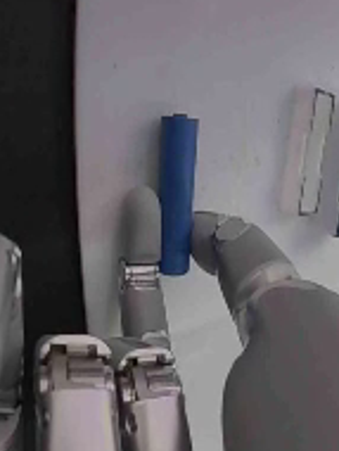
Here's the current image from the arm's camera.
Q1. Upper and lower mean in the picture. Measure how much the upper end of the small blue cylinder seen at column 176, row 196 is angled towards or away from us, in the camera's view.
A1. Towards by 14 degrees

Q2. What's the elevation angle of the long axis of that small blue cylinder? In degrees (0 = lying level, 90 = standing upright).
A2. 0 degrees

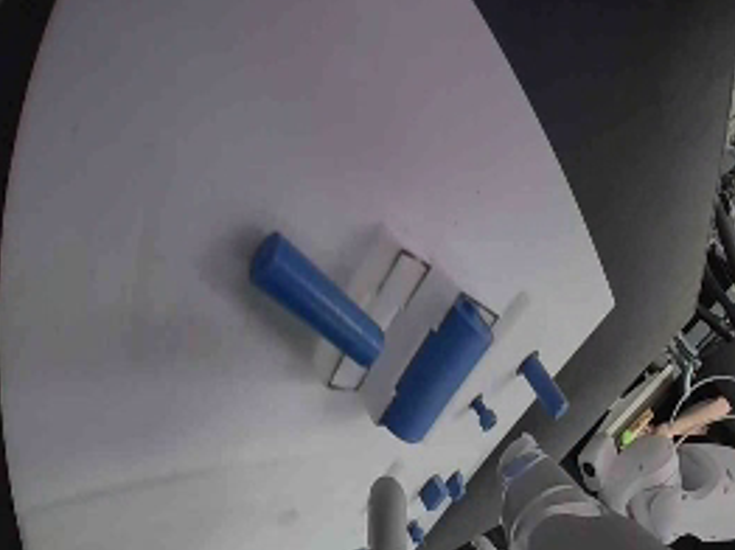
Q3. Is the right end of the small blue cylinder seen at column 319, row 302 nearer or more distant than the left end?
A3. More distant

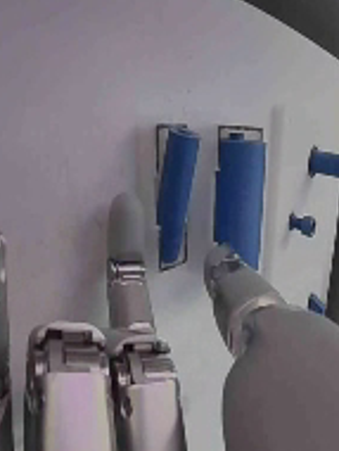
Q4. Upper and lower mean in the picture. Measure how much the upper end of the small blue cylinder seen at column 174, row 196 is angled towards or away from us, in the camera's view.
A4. Towards by 21 degrees

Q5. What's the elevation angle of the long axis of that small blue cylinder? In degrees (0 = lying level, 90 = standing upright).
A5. 15 degrees

